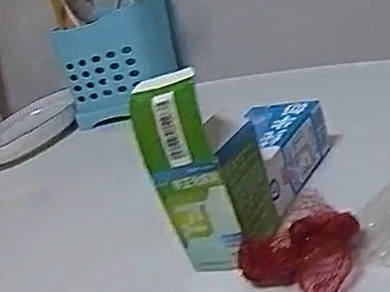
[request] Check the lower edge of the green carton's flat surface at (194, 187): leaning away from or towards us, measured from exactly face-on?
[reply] away
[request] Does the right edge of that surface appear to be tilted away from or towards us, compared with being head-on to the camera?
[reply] towards
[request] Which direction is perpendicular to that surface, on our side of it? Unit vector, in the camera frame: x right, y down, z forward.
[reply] x=-0.39, y=0.46, z=-0.80
